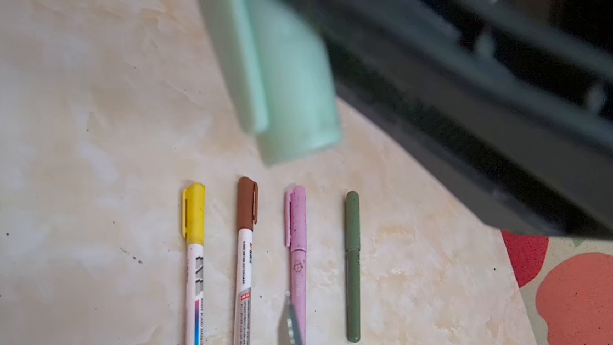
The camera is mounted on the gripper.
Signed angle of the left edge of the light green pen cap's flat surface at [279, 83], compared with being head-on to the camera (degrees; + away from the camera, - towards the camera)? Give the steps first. Normal (right, down, forward): x=0.10, y=0.02, z=-0.99
Result: -2
